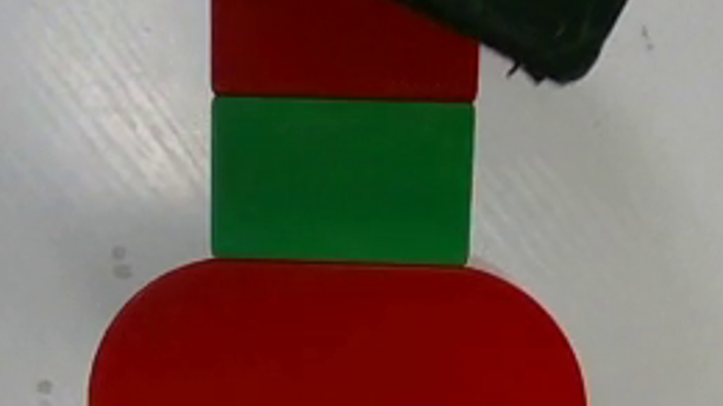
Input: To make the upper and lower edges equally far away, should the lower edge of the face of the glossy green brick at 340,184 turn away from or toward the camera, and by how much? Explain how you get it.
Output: Normal (right, down, forward): x=-0.05, y=0.03, z=-1.00
Result: turn it toward the camera by 1 degree
